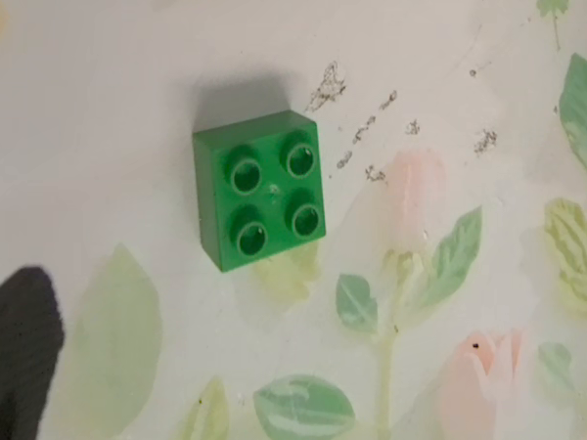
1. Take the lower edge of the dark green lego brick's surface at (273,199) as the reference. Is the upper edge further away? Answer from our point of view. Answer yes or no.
no
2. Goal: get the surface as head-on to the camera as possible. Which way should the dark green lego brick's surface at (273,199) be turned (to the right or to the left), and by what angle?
turn it to the left by 20°
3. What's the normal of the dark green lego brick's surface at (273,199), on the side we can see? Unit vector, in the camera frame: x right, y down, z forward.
x=0.36, y=0.27, z=-0.89
